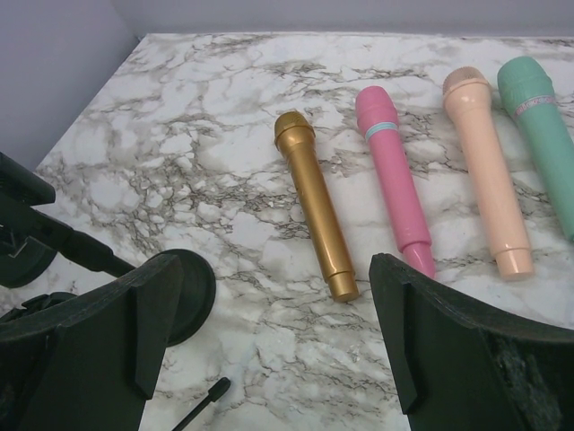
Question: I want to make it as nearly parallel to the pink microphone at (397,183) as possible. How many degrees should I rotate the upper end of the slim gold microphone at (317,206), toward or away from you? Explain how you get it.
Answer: Ends: upper (287,112); lower (347,301)
Axis, lower to upper (right, down, forward): x=-0.22, y=-0.84, z=0.50
Other ends: upper (369,86); lower (424,279)
Other axis, lower to upper: x=-0.10, y=-0.88, z=0.46
Result: turn it toward me by 2°

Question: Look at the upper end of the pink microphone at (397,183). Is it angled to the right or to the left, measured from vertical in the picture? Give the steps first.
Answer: Ends: upper (369,86); lower (424,279)
Result: left

